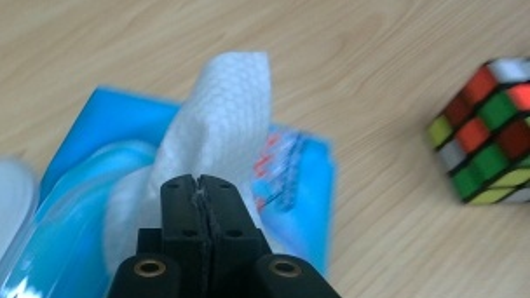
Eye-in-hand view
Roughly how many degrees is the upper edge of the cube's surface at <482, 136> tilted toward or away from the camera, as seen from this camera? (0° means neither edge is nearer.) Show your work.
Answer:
Normal (right, down, forward): (-0.95, 0.04, -0.31)
Result: 1° toward
